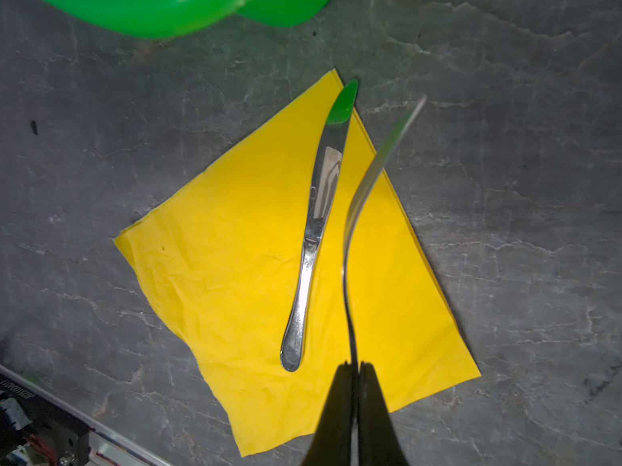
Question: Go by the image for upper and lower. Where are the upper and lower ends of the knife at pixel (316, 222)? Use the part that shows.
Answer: (345, 76) and (286, 370)

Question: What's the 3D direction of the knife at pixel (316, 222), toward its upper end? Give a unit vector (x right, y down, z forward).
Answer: x=0.19, y=-0.93, z=-0.31

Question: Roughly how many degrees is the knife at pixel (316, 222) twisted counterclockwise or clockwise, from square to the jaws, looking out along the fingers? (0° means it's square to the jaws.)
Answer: 14° clockwise

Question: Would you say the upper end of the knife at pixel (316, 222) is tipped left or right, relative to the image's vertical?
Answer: right

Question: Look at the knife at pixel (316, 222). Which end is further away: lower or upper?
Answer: lower

